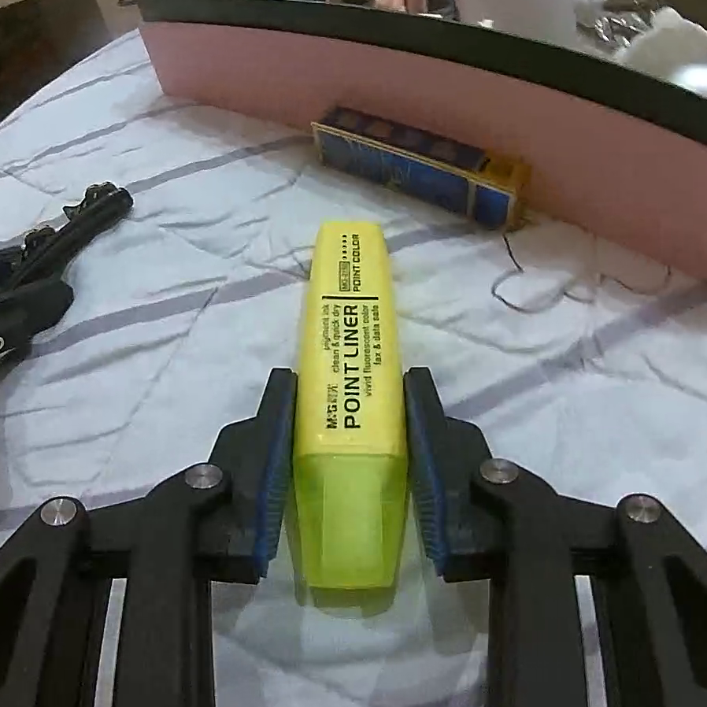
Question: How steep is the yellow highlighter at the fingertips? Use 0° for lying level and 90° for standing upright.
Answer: 3°

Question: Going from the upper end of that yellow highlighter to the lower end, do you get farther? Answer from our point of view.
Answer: no

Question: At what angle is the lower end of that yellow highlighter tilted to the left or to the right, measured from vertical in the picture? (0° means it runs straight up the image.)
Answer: 0°

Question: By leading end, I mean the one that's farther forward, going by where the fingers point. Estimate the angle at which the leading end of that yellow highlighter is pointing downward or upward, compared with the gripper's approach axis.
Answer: upward by 37°

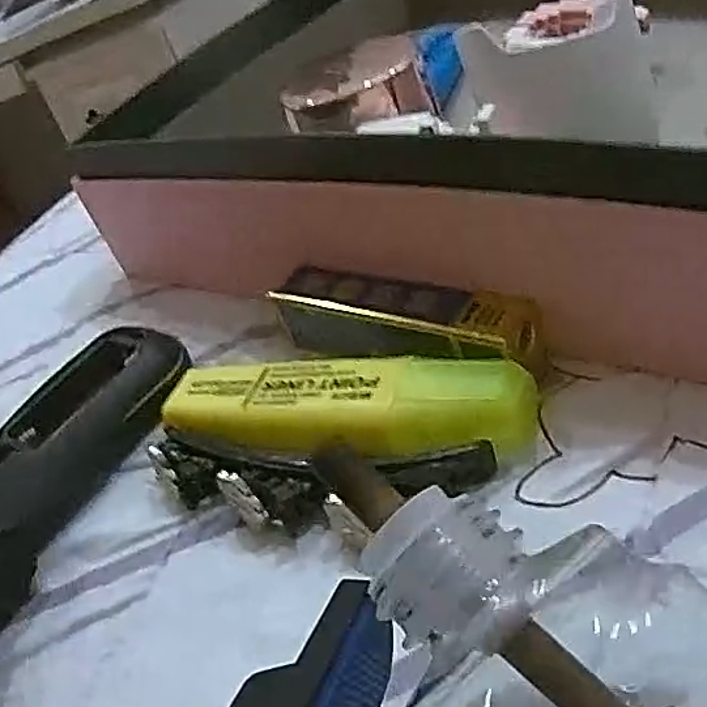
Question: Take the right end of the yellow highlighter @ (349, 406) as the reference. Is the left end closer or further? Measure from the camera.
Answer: further

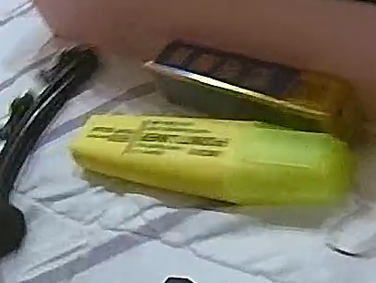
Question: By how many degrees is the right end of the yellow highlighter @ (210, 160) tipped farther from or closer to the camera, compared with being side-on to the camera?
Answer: closer to the camera by 37°

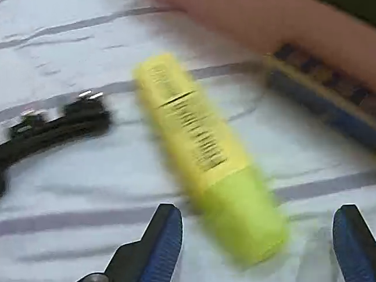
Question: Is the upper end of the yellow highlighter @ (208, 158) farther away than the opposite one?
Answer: yes

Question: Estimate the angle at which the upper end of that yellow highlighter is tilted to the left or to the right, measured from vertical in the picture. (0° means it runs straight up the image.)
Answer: to the left by 30°

